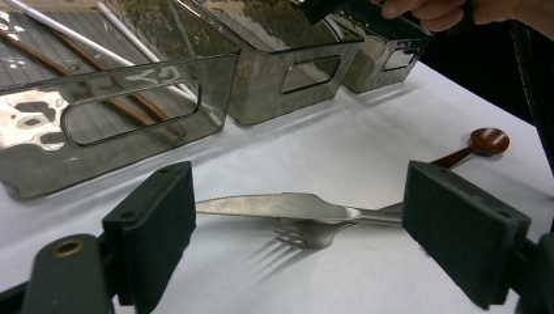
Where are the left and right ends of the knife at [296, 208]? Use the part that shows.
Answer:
[196, 200] and [401, 216]
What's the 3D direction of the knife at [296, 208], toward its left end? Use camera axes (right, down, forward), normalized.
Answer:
x=-0.93, y=-0.13, z=-0.33
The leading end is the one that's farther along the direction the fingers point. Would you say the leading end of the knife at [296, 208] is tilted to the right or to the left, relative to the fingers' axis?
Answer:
To the right
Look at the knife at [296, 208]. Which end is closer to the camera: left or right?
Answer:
The left end
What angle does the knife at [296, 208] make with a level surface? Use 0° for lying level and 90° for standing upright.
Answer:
3 degrees
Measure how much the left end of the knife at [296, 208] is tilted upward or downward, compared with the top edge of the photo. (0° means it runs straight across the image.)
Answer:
4 degrees upward
